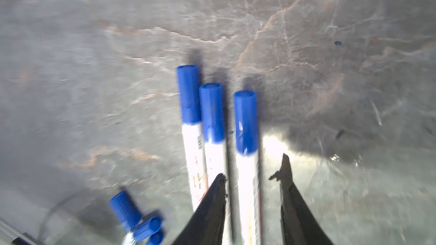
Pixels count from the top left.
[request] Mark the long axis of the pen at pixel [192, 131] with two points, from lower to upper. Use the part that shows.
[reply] [200, 208] and [186, 65]
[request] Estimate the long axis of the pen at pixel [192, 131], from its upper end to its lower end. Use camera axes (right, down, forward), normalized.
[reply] (0.08, 0.90, 0.42)
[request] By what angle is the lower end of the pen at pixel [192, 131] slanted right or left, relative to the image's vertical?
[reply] 6° right
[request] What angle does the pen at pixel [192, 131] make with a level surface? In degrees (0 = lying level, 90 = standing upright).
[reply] 2°
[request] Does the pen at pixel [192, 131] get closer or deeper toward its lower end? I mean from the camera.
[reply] deeper
